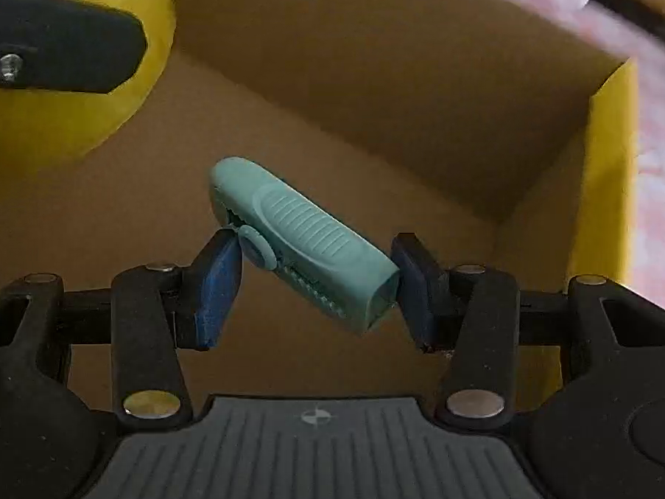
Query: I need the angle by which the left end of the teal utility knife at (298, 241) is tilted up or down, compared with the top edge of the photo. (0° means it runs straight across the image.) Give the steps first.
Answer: Ends: left (211, 169); right (386, 311)
Result: 39° up.
